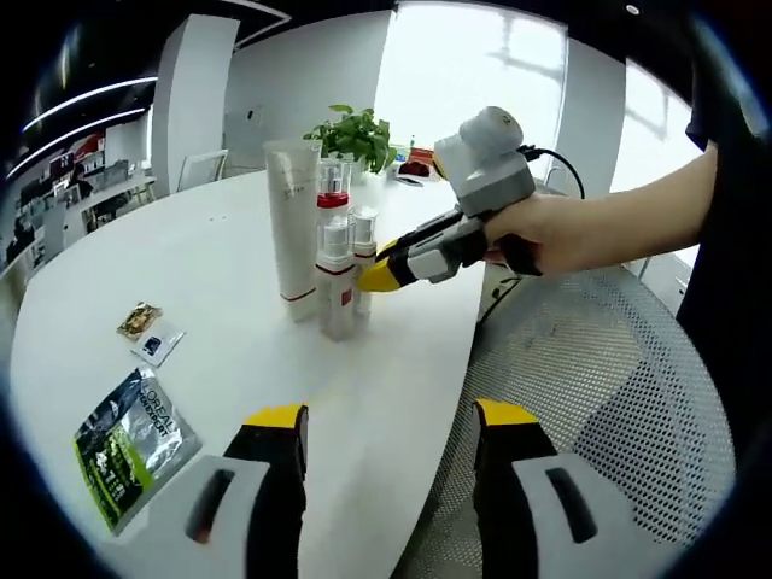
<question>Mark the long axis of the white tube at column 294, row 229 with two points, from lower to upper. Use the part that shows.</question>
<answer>column 304, row 319 and column 292, row 139</answer>
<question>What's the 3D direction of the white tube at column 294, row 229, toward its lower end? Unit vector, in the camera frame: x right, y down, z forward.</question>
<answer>(-0.07, 0.84, 0.54)</answer>
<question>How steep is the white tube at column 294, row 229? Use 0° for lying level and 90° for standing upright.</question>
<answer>87°</answer>
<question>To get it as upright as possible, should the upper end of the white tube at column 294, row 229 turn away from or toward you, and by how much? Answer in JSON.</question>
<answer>{"turn": "toward", "degrees": 2}</answer>
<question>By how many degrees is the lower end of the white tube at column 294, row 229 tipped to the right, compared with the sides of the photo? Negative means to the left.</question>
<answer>4</answer>
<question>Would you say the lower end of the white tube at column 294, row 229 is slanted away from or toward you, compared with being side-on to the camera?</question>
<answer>away</answer>
